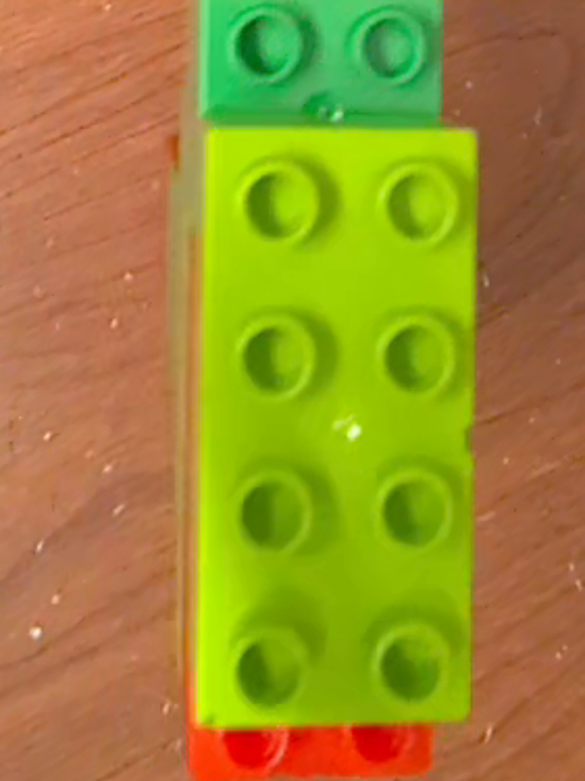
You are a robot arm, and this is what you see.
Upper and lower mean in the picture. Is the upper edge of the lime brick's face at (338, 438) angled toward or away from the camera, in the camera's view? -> toward
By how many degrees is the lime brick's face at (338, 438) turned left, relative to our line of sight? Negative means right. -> -9
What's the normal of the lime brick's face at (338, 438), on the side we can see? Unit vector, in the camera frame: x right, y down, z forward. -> (0.12, 0.23, -0.97)
